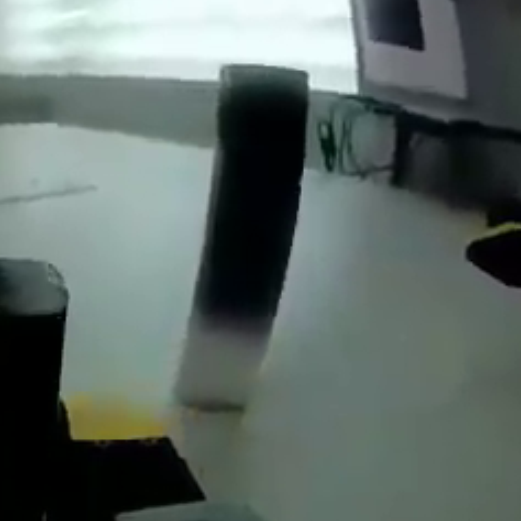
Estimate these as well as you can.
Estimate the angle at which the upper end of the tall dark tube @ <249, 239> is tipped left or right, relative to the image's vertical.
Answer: right by 10°
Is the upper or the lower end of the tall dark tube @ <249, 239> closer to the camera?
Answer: upper
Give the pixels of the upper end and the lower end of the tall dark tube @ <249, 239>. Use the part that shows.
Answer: <266, 66> and <206, 408>
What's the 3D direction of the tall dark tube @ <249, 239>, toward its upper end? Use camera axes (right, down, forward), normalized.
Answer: (0.18, -0.93, -0.33)
